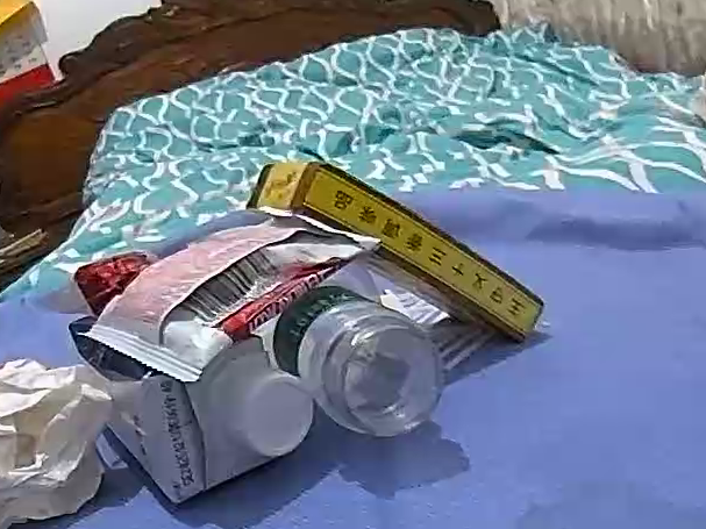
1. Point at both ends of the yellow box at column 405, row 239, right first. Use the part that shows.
column 533, row 330 and column 269, row 160
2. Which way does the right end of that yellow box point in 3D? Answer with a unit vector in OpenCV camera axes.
(0.78, 0.47, 0.42)
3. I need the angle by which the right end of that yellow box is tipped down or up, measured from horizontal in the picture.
33° down.
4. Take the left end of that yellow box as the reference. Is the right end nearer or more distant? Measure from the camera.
More distant.
